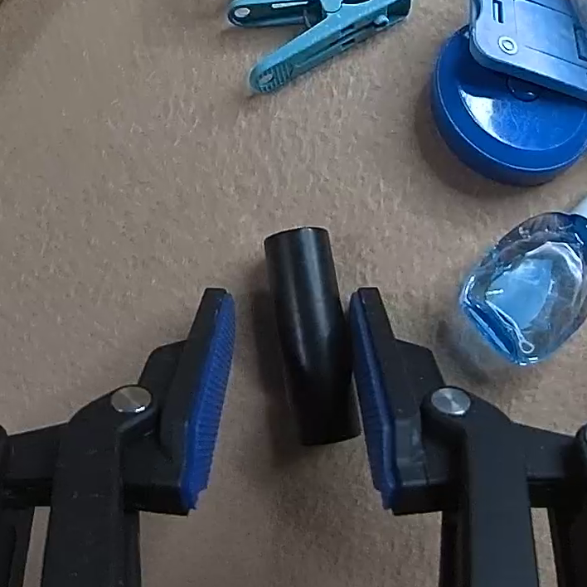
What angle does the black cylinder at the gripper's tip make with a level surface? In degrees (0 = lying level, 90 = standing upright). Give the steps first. Ends: lower [328, 443]; upper [295, 228]
Axis, upper to lower (right, down, forward): (0.15, 0.99, -0.04)
Up: (-0.11, -0.10, -0.99)
Result: 4 deg
